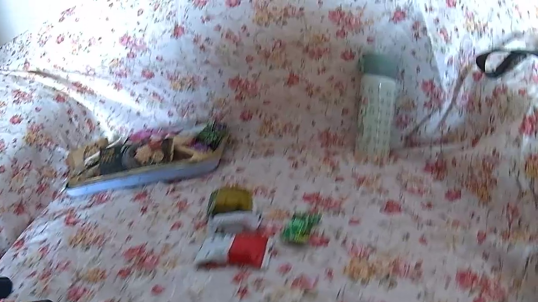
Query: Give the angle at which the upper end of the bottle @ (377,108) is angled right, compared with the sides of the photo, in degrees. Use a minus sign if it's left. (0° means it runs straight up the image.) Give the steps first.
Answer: Ends: upper (379,54); lower (370,163)
Result: 5
